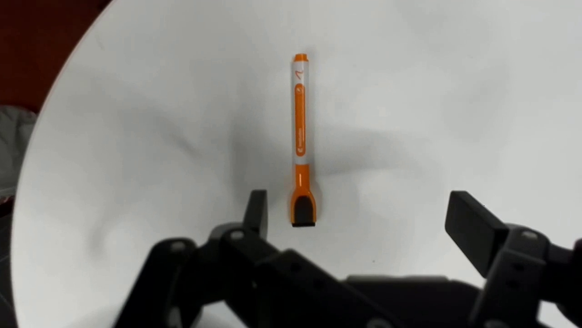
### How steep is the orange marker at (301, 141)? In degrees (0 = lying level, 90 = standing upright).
0°

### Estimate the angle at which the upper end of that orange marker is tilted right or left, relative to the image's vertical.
left by 2°

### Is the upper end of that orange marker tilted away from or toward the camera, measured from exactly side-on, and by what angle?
toward the camera by 7°

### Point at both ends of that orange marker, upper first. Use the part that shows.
(298, 53) and (304, 226)

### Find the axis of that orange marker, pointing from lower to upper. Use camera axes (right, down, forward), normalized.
x=-0.04, y=-0.98, z=-0.17

